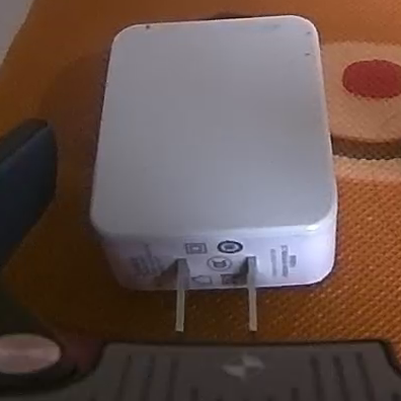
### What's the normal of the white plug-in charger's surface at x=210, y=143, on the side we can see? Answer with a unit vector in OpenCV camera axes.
x=-0.09, y=-0.55, z=-0.83

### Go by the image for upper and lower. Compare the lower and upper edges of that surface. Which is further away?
The upper edge

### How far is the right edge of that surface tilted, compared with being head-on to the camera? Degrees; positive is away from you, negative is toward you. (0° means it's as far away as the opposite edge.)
-6

